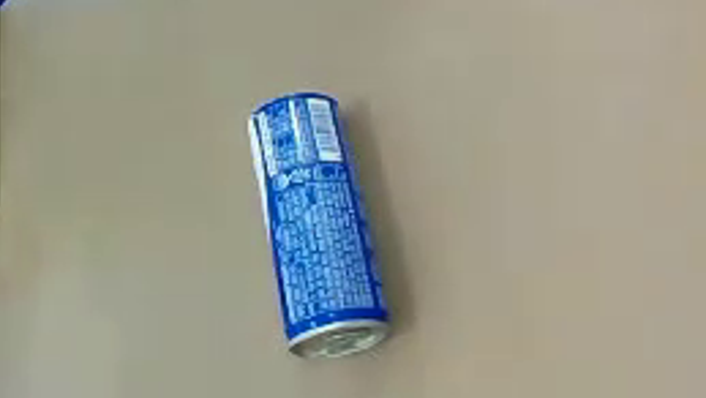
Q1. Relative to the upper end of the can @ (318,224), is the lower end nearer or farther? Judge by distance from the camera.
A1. Nearer

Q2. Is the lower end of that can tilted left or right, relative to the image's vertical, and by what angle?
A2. Right by 13 degrees

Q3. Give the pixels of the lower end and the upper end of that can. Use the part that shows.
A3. (346,354) and (286,96)

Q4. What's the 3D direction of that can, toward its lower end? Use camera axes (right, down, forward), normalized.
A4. x=0.23, y=0.90, z=-0.38

